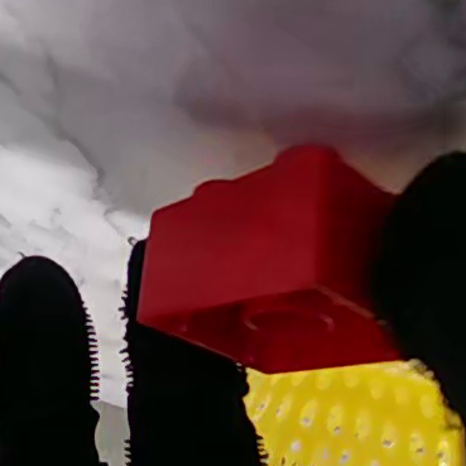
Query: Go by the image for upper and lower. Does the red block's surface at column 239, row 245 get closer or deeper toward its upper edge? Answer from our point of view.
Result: Deeper.
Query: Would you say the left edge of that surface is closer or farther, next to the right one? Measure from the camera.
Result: Farther.
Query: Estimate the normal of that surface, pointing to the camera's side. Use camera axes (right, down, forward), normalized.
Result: [-0.64, -0.28, -0.71]
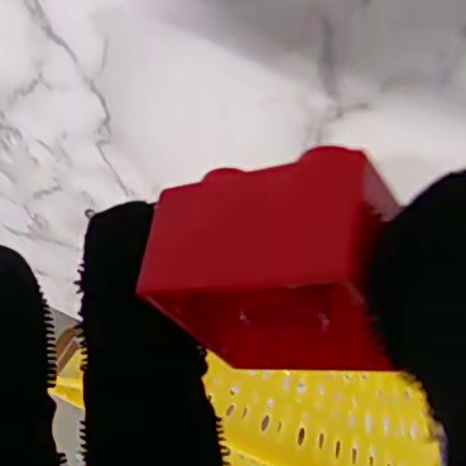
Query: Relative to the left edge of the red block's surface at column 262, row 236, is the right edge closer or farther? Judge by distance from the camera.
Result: Closer.
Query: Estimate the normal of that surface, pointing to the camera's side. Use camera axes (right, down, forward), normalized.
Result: [-0.44, -0.36, -0.82]
